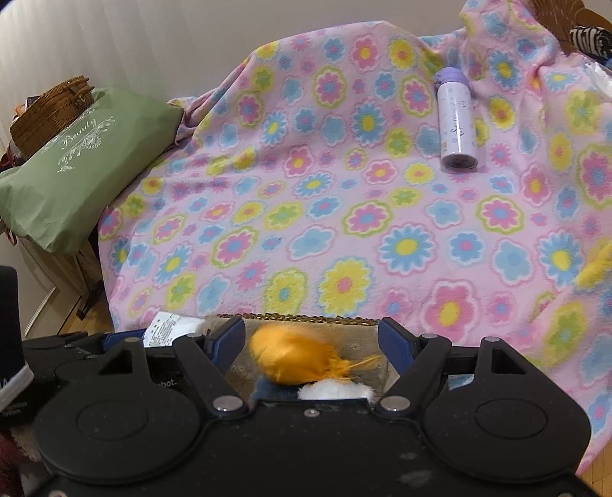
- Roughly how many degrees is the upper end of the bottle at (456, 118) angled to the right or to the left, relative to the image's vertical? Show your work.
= Ends: upper (450, 67); lower (457, 169)
Result: To the left by 4 degrees
